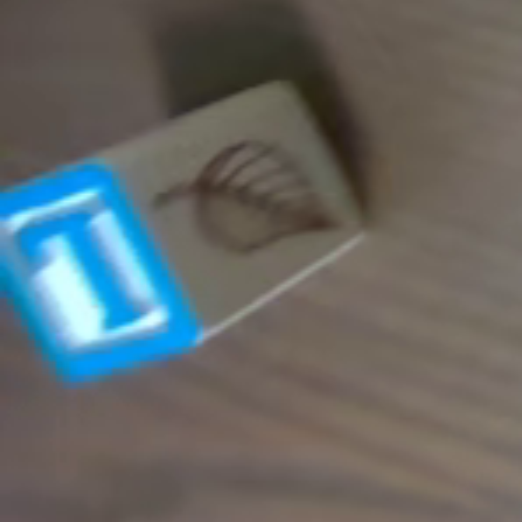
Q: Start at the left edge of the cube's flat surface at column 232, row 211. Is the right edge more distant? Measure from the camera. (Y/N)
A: Y
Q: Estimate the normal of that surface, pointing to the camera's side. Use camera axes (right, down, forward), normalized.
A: x=0.52, y=-0.18, z=-0.83
